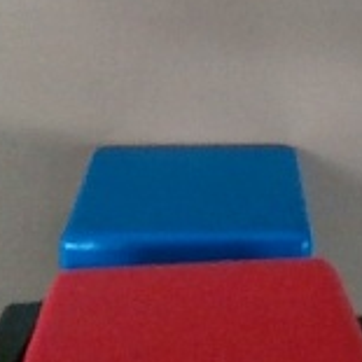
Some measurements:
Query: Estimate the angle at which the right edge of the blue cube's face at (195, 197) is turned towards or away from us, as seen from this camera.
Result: 3 deg towards.
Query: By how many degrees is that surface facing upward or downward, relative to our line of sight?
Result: 64 deg up.
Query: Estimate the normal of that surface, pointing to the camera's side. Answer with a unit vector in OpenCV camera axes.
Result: x=-0.02, y=-0.90, z=-0.43
